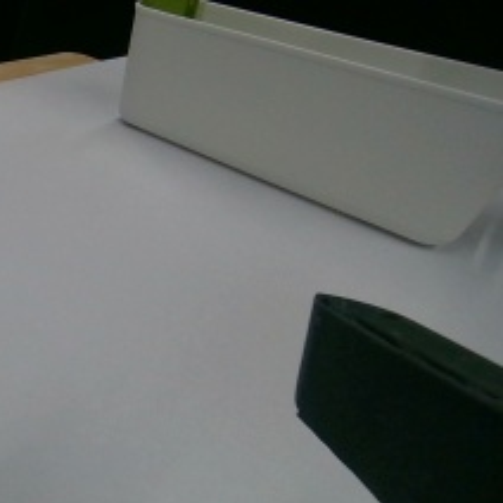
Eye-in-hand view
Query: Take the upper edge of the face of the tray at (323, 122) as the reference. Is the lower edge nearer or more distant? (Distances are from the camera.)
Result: More distant
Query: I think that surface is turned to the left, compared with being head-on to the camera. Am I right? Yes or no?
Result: Yes
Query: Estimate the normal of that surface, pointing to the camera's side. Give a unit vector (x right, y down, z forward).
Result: x=-0.37, y=0.39, z=-0.84
